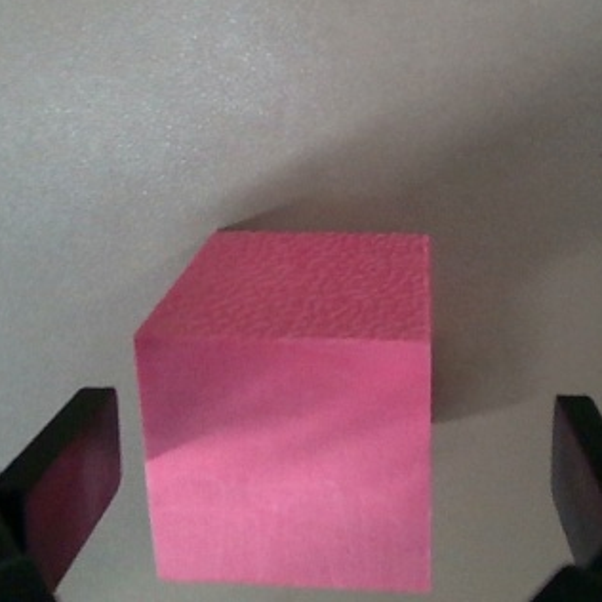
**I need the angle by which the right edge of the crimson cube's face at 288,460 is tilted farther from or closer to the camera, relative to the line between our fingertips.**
2° closer to the camera

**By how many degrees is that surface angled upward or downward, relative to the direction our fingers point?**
7° downward

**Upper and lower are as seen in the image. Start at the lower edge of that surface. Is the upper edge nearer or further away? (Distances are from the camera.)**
Nearer

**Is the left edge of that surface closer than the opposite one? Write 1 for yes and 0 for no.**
0

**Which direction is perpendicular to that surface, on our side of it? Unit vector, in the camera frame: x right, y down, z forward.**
[-0.14, 0.40, -0.91]

